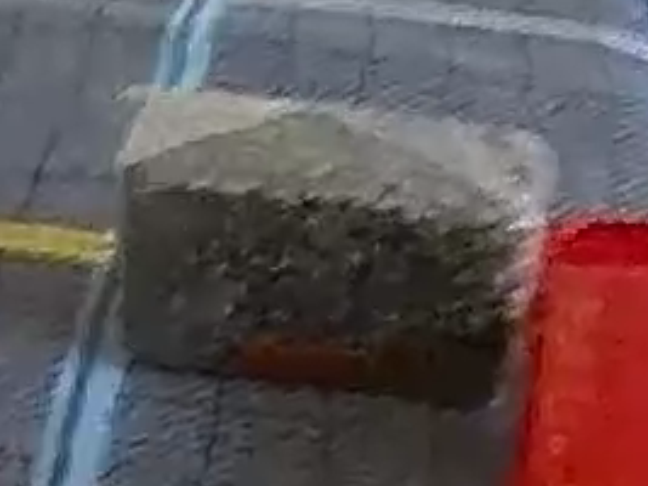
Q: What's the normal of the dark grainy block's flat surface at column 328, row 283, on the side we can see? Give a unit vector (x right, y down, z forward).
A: (-0.08, 0.51, -0.86)
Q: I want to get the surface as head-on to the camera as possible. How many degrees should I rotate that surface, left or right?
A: turn it right by 5 degrees
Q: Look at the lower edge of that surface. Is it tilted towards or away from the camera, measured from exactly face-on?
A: away from the camera
